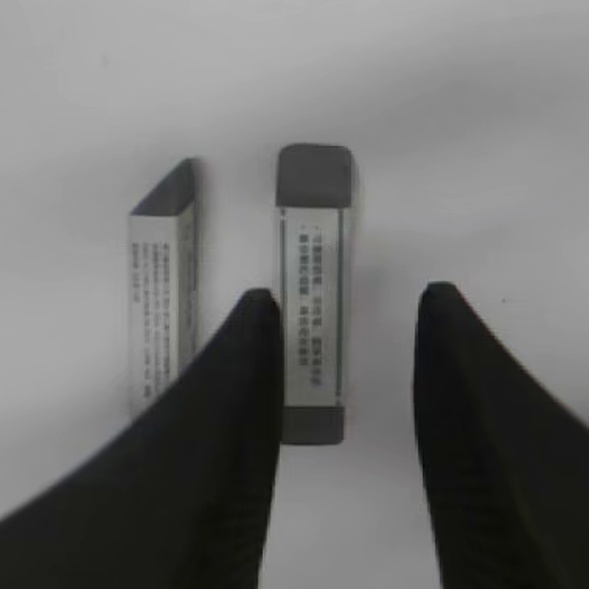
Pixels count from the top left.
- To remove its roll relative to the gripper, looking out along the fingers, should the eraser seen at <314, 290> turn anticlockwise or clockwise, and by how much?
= 0 degrees.
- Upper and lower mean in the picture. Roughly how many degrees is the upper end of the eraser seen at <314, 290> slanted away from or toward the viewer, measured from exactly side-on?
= Toward the viewer by 20 degrees.
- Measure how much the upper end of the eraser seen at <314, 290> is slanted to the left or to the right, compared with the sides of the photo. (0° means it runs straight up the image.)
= To the left by 1 degree.
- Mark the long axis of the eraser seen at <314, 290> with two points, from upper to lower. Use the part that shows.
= <313, 145> and <316, 444>
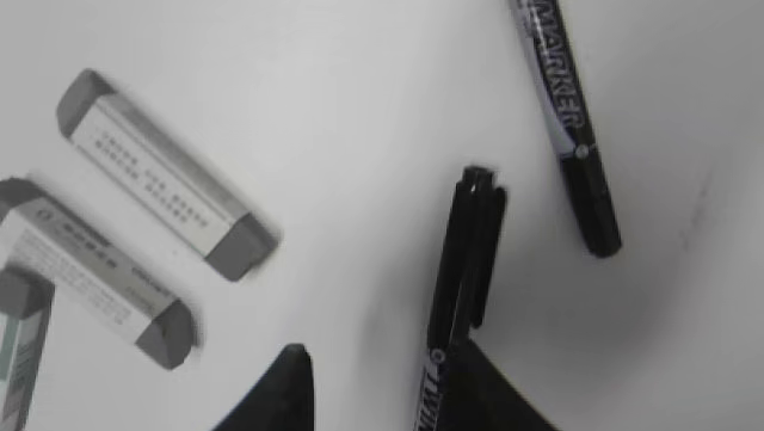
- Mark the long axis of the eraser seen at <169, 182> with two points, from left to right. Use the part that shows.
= <64, 89> and <259, 263>
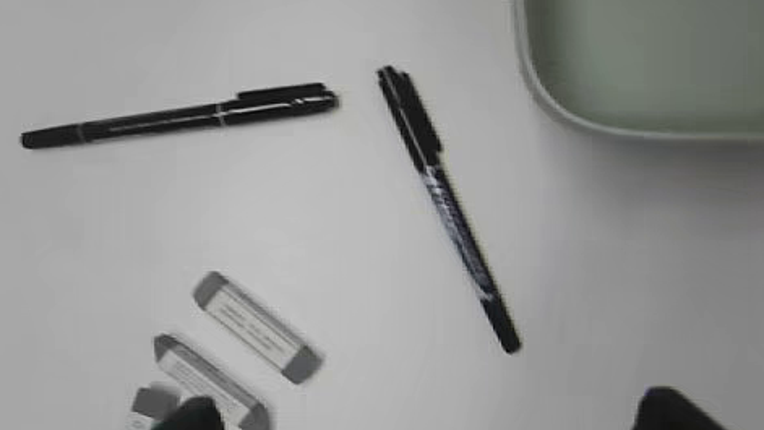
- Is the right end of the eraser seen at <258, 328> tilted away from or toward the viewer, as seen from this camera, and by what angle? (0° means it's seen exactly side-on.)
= Toward the viewer by 7 degrees.
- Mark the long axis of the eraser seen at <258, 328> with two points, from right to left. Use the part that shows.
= <312, 374> and <202, 282>
